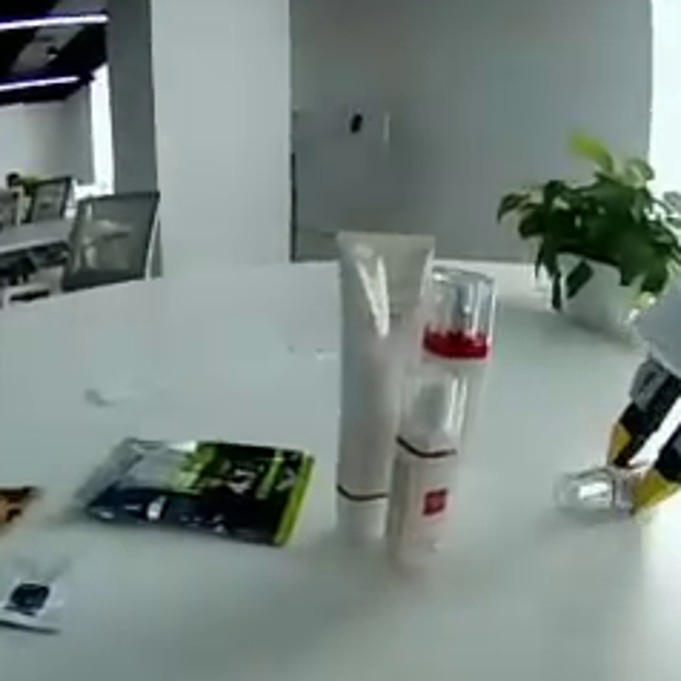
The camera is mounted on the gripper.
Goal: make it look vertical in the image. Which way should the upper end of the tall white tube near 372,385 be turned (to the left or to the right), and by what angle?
turn it 6° left
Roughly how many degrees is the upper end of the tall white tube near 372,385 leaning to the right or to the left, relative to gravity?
1° right
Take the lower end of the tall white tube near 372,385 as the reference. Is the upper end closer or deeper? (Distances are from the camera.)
closer
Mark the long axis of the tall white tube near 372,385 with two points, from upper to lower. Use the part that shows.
384,231 and 354,539
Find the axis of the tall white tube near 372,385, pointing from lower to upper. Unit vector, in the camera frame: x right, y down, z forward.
(0.07, -0.96, -0.26)
